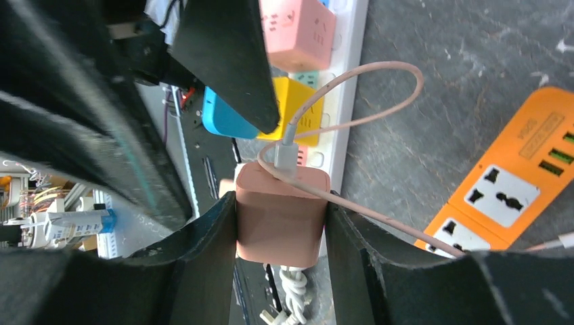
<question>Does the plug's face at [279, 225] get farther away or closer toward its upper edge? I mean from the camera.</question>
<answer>Closer</answer>
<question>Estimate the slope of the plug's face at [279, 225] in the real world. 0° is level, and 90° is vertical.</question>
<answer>43 degrees</answer>
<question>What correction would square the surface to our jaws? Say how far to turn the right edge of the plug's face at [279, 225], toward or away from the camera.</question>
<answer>Turn it 6 degrees away from the camera</answer>
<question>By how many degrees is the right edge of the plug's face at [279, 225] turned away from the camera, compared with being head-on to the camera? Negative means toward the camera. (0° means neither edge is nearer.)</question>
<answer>-9</answer>
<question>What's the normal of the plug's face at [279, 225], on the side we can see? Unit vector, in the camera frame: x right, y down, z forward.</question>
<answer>(-0.10, 0.43, -0.90)</answer>
